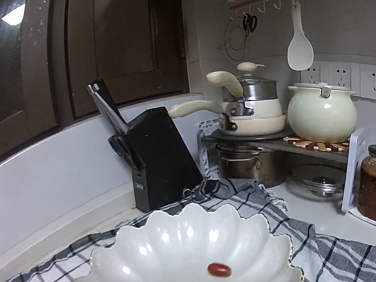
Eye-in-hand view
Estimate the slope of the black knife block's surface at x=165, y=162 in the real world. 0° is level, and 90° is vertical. 89°
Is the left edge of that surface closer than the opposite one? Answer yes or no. yes
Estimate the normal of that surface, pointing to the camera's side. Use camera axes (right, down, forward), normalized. x=0.56, y=0.07, z=-0.83
